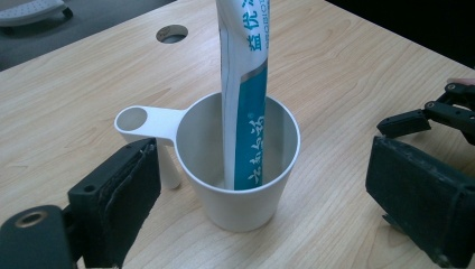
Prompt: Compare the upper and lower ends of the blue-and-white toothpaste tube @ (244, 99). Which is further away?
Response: Lower

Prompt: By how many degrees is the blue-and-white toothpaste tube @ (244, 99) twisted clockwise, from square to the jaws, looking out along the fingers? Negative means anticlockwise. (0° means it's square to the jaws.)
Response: -1

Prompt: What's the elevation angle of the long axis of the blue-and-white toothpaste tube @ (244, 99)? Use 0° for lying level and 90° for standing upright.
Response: 64°

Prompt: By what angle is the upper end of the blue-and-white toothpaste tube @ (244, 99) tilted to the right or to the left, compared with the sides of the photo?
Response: 0°

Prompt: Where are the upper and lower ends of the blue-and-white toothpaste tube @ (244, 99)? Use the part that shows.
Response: (243, 0) and (244, 190)

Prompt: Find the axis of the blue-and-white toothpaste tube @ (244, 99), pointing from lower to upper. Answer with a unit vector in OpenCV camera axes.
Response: [-0.01, -0.87, -0.50]

